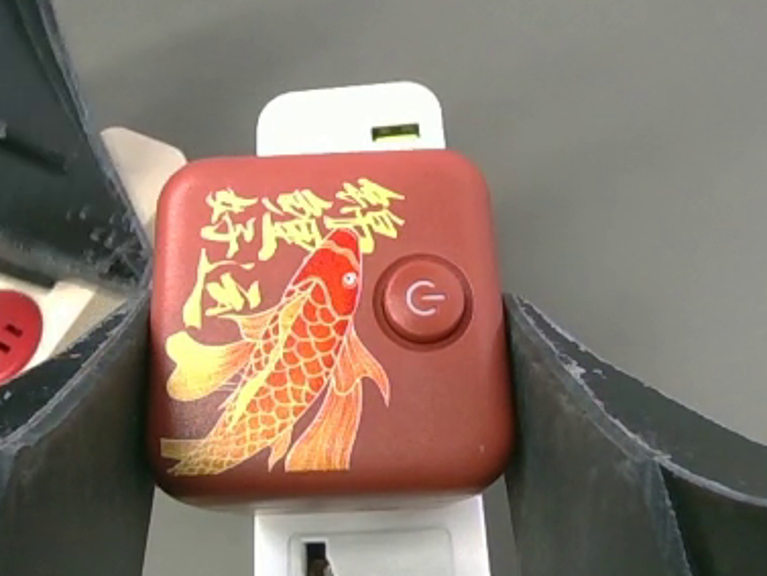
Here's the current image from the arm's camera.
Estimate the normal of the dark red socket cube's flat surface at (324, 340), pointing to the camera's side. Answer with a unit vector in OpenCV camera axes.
(0.05, -0.26, -0.96)
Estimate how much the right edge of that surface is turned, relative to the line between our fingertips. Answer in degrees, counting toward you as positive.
0
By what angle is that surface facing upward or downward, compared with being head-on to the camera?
Upward by 11 deg.
